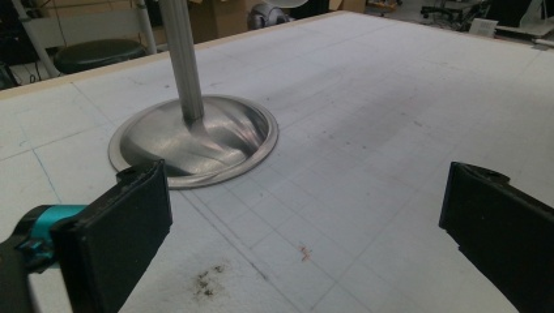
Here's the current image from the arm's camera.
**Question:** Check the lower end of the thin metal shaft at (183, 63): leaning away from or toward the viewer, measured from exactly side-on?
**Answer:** away

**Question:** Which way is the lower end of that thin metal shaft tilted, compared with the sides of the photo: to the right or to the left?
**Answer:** right

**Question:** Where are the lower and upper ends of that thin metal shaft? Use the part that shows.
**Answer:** (193, 118) and (172, 0)

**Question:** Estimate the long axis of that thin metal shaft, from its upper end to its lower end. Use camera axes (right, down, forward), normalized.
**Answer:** (-0.03, 0.78, 0.63)

